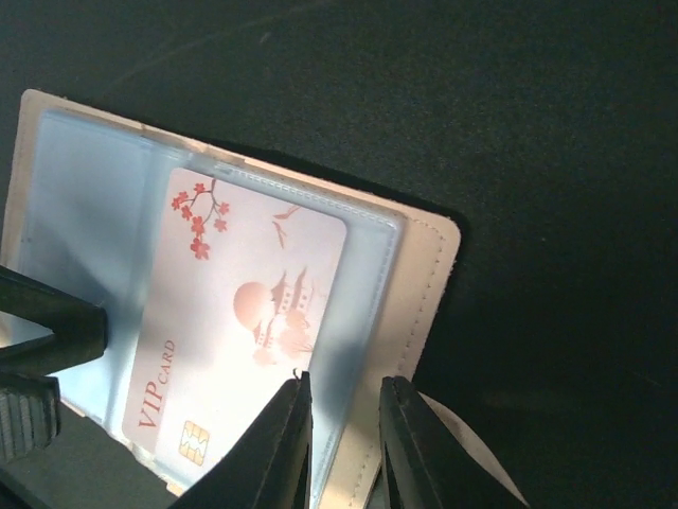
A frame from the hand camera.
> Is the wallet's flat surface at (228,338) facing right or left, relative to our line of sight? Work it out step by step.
Normal (right, down, forward): (-0.38, 0.03, -0.92)
Result: left
